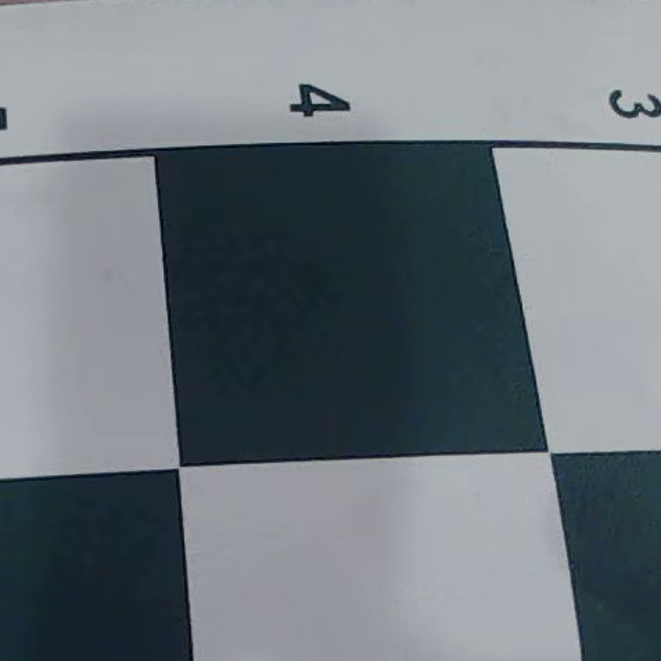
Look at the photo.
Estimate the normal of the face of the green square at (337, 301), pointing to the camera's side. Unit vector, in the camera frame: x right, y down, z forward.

[0.12, -0.47, -0.87]

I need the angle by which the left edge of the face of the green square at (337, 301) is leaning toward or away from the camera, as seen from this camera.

8 degrees toward

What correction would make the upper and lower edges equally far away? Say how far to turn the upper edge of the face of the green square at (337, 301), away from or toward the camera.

Turn it 29 degrees toward the camera

